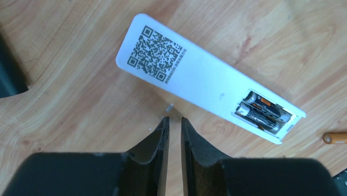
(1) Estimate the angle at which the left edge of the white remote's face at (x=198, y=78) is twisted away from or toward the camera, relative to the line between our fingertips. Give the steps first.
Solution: Normal (right, down, forward): (0.10, 0.43, -0.90)
Line between the fingertips: (1.00, 0.01, -0.01)
Result: Toward the camera by 6°.
